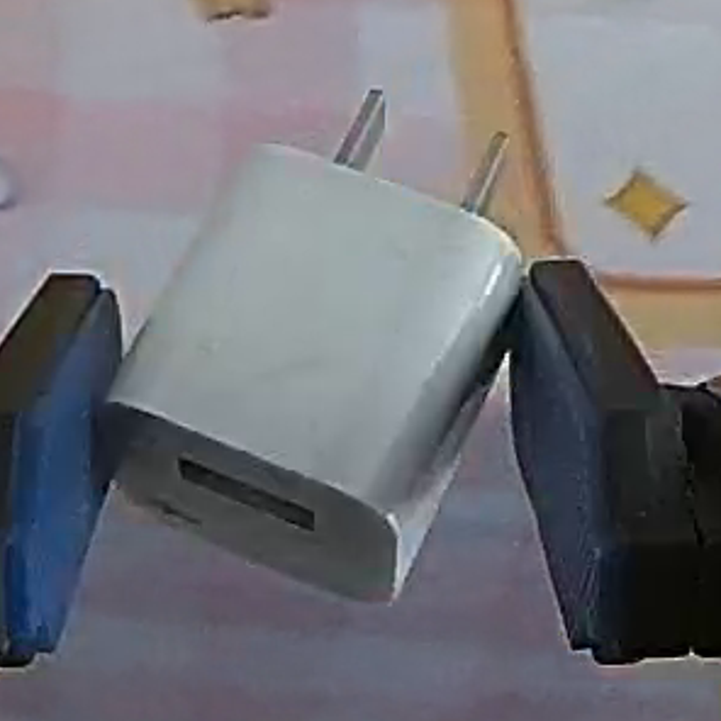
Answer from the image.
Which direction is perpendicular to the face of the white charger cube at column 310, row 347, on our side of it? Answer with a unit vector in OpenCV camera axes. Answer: [-0.02, -0.51, -0.86]
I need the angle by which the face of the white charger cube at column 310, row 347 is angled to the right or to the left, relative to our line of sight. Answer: 3° left.
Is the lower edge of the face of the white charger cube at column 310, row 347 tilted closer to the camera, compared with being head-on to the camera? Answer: Yes.
